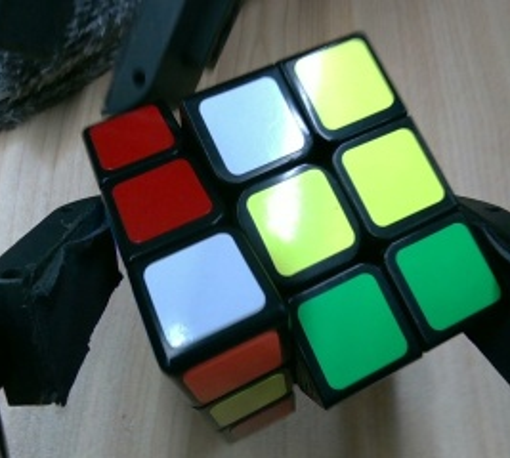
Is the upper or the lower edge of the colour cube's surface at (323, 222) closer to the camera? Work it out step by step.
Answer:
Normal (right, down, forward): (0.13, -0.17, -0.98)
Result: the lower edge
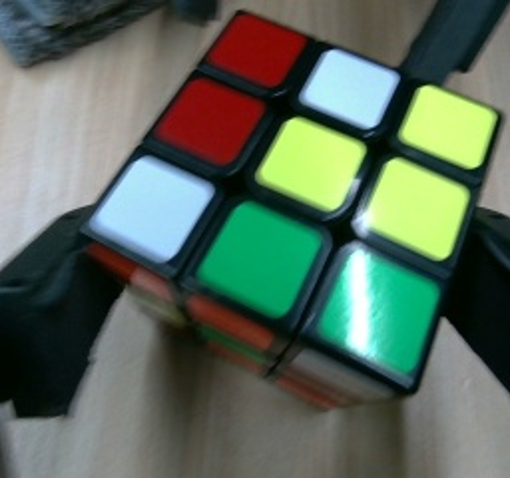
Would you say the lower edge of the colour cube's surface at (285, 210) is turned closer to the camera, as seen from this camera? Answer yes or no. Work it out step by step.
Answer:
Normal (right, down, forward): (0.05, -0.34, -0.94)
Result: yes
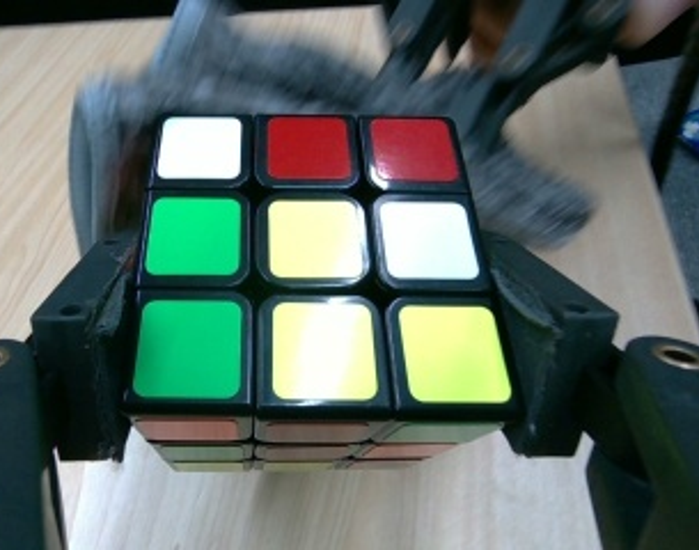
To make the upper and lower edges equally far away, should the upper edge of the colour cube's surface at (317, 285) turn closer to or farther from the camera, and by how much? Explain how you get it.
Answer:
Normal (right, down, forward): (0.13, -0.50, -0.86)
Result: turn it 29° closer to the camera
